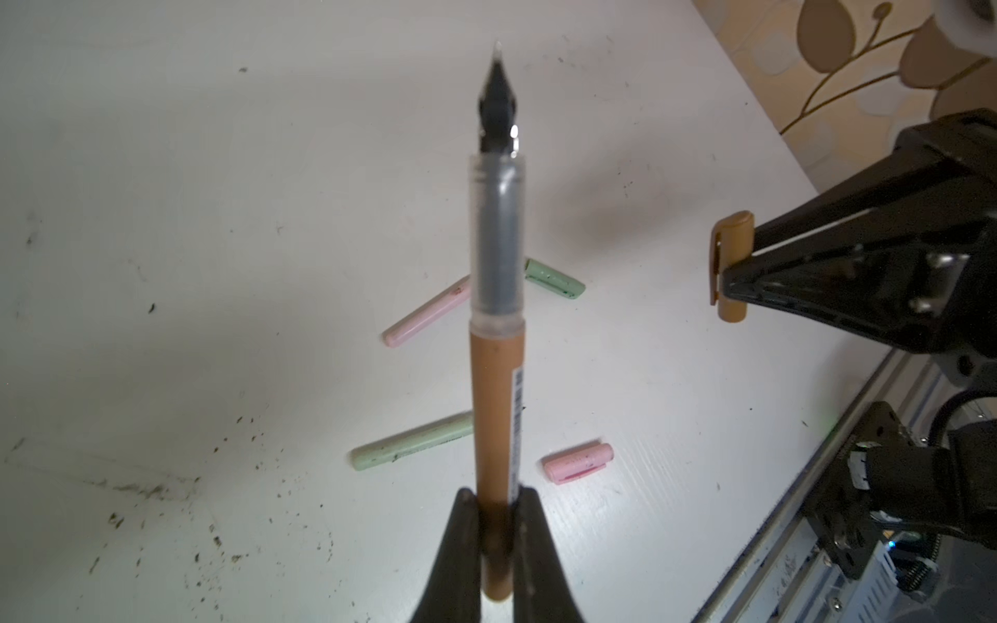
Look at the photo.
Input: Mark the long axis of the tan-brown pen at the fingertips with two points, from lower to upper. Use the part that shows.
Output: x=496, y=600 and x=499, y=44
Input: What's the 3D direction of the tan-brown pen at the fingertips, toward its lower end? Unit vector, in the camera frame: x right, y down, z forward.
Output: (0.00, 0.94, 0.34)
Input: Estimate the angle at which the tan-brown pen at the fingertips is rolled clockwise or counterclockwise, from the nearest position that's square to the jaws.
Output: 0 degrees
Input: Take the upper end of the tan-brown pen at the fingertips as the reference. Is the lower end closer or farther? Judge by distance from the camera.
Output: Farther
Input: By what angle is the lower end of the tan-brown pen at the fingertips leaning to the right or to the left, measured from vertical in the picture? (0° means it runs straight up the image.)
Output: 0 degrees
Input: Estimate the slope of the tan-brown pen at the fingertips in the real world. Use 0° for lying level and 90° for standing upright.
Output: 36 degrees
